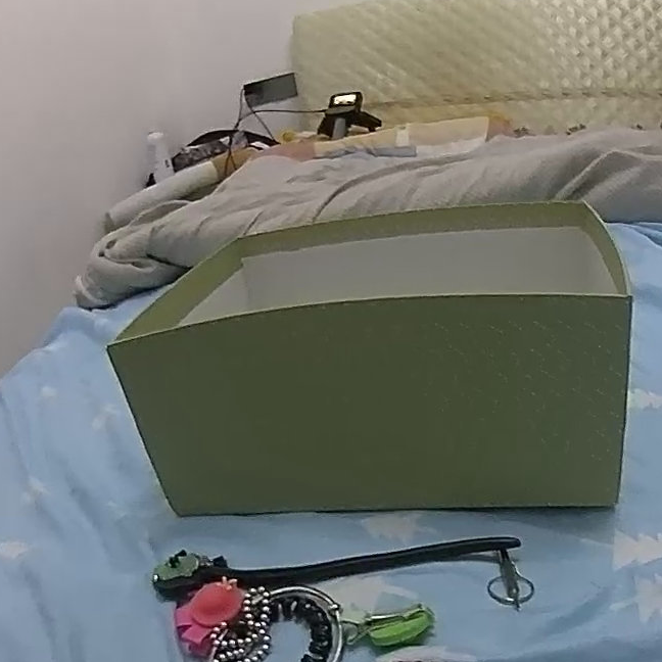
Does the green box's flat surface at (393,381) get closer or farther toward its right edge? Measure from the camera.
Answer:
closer
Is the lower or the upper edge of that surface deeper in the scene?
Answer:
lower
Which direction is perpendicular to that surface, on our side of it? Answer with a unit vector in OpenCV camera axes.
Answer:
(-0.26, 0.38, -0.89)
